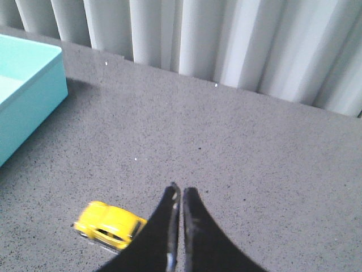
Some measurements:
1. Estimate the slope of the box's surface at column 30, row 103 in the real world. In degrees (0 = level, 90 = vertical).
85°
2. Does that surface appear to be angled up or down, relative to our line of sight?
Down
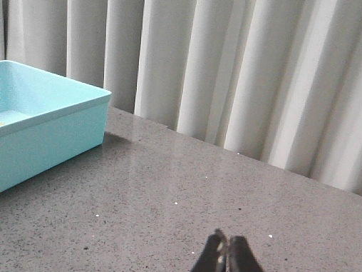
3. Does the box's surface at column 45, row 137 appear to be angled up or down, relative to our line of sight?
Down
